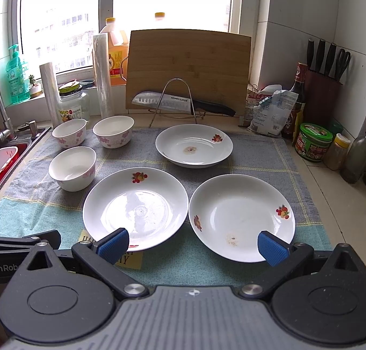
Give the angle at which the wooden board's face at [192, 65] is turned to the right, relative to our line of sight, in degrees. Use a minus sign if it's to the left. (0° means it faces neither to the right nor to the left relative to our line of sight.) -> 0
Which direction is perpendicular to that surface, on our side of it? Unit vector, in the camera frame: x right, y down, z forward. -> x=-0.05, y=0.37, z=-0.93
